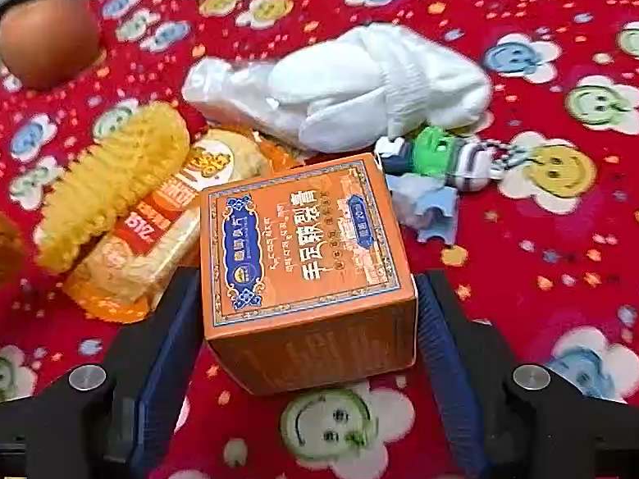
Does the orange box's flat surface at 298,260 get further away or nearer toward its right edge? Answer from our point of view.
nearer
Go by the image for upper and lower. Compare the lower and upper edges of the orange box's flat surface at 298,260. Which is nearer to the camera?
the lower edge
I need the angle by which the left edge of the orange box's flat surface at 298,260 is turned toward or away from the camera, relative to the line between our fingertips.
away from the camera by 11°
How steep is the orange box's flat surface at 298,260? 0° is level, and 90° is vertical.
4°
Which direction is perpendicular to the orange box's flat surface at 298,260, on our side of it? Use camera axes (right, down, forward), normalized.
[-0.17, -0.54, -0.82]
